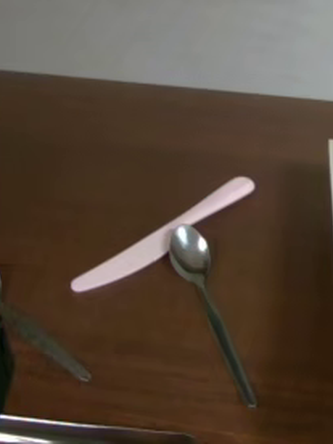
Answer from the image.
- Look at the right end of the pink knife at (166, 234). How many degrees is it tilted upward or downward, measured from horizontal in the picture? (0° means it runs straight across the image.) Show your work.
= Ends: right (249, 177); left (76, 296)
Result: up by 35°
